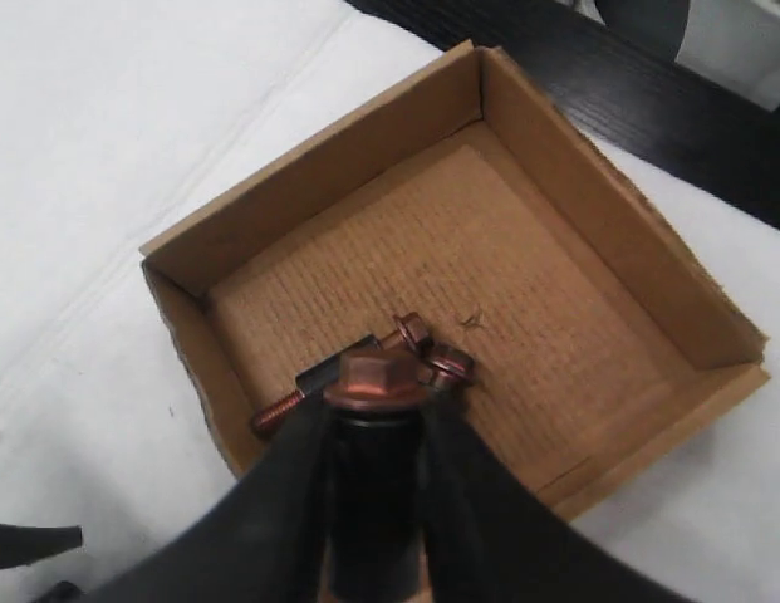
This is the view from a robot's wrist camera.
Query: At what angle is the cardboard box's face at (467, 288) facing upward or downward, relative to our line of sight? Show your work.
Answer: Normal (right, down, forward): x=-0.11, y=-0.29, z=-0.95
Result: 18 degrees upward
